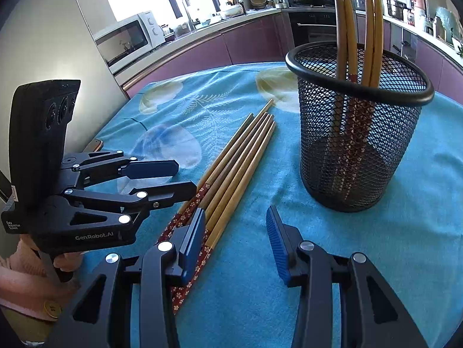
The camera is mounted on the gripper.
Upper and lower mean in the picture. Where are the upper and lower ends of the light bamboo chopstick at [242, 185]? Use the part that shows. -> [275, 122] and [208, 248]
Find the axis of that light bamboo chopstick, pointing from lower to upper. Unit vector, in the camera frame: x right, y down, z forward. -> (0.45, -0.77, 0.45)
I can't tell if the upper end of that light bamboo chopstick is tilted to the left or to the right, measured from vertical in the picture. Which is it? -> Right
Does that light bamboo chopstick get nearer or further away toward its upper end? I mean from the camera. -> Further away
